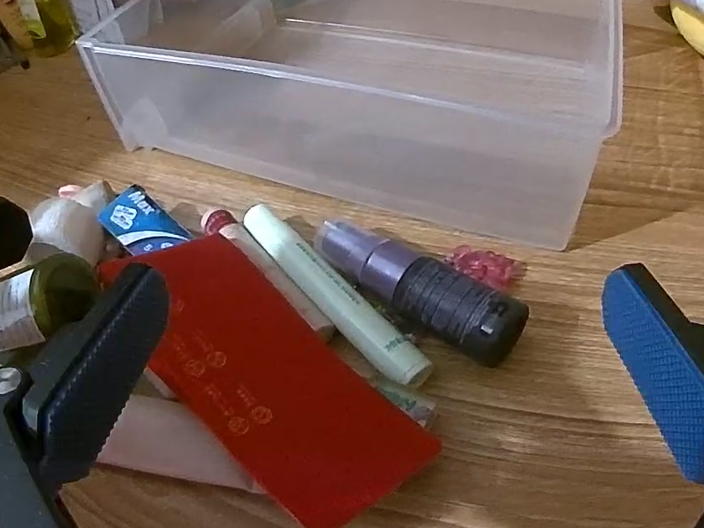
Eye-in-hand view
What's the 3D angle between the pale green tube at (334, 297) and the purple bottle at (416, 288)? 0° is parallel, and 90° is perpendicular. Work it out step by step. Ends: upper (251, 206); lower (422, 383)
Axis, lower to upper (right, down, forward): x=-0.62, y=-0.60, z=0.52
Other ends: right (517, 342); left (317, 229)
Other axis, left to right: x=0.70, y=0.43, z=-0.57
Result: 11°
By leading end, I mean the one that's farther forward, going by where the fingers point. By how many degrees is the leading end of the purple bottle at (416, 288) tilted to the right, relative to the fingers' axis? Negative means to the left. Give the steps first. Ends: left (317, 229); right (517, 342)
Axis, right to left (right, down, forward): x=-0.70, y=-0.43, z=0.57
Fingers: x=0.05, y=-0.50, z=0.86
Result: -47
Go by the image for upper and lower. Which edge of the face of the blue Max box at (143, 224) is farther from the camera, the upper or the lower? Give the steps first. Normal (right, down, forward): x=0.10, y=-0.43, z=-0.89
Result: the upper edge
